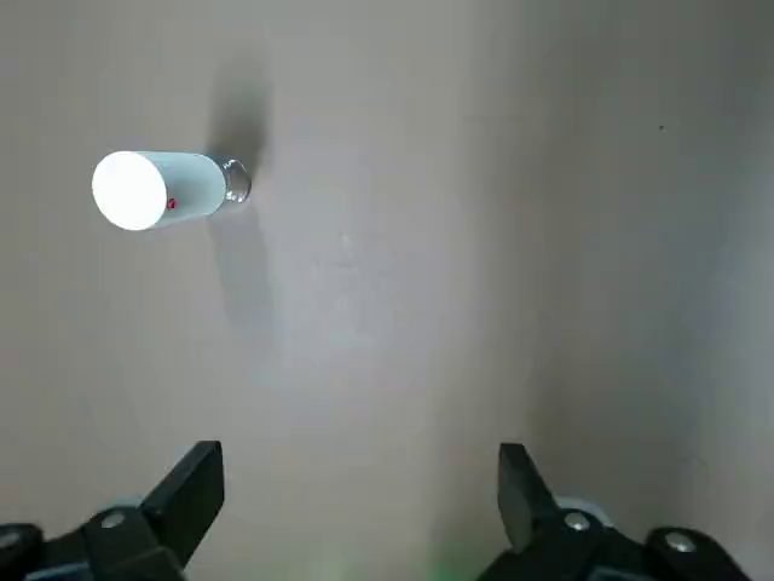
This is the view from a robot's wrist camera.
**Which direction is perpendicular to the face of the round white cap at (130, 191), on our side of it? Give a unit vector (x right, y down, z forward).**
(-0.06, 0.23, -0.97)

